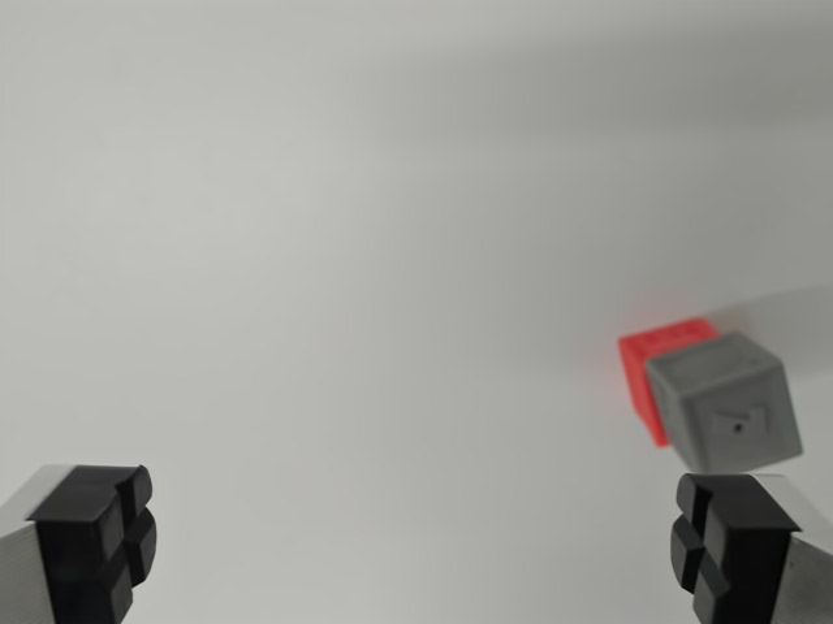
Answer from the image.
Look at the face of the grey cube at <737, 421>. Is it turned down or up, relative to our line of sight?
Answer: Down.
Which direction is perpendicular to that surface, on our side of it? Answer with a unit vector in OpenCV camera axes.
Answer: [-0.03, 0.27, -0.96]
